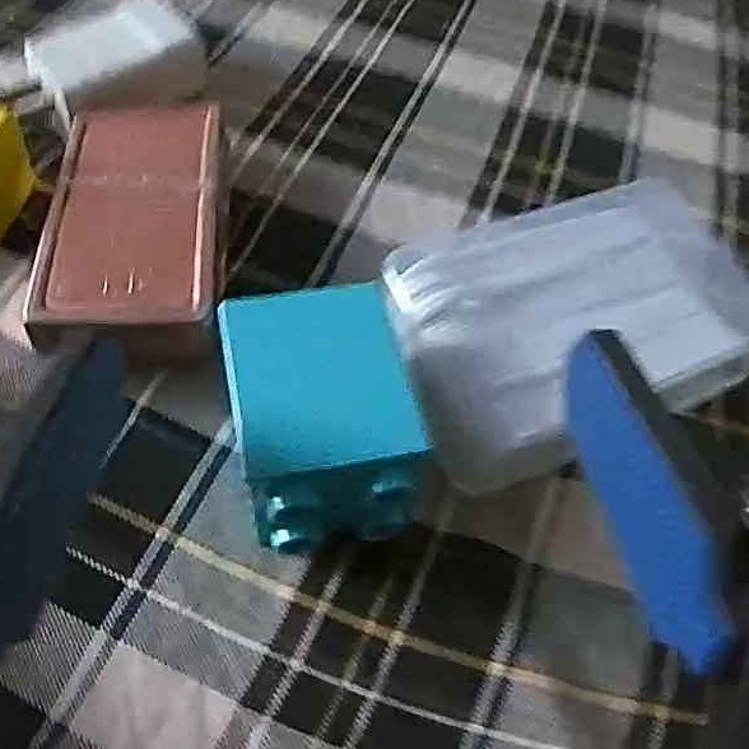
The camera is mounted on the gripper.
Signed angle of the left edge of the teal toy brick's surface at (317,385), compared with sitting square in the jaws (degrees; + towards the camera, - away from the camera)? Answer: 1
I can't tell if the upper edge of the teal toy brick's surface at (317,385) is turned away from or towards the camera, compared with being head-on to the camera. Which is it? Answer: Away
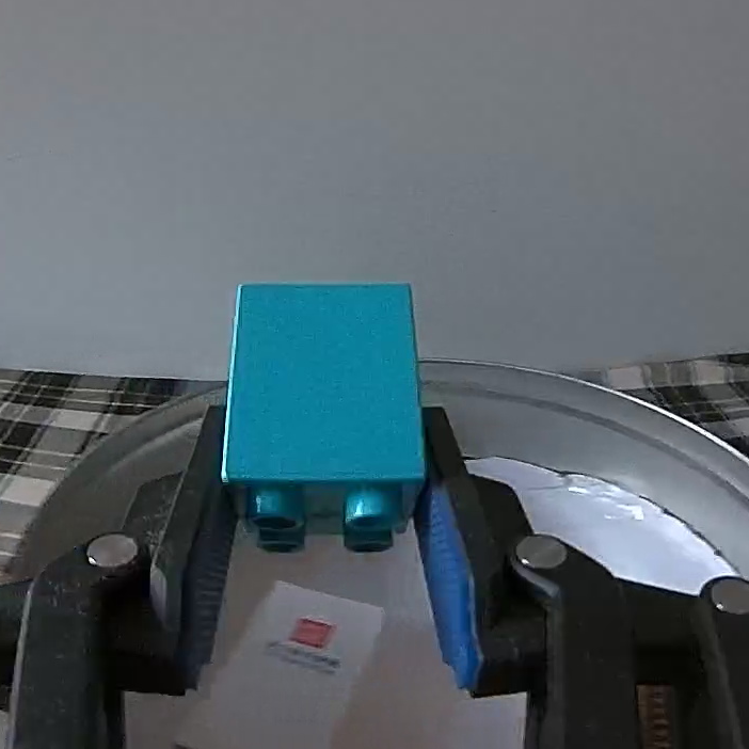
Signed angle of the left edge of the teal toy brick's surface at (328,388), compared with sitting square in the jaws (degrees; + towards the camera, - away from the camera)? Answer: 0
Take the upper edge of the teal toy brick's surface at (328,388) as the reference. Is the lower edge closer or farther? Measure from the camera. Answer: Closer
